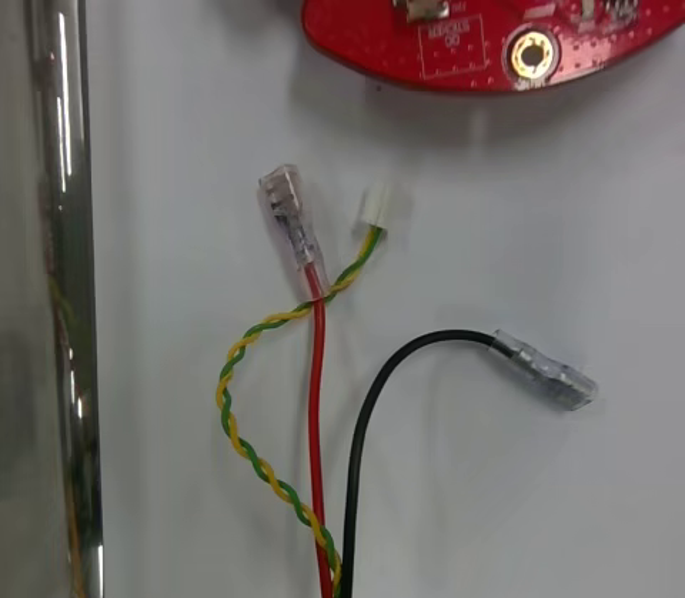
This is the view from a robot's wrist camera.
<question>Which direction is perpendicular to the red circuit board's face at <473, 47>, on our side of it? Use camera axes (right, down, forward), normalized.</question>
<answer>[-0.04, -0.07, -1.00]</answer>
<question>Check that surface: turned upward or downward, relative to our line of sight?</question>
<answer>Upward.</answer>
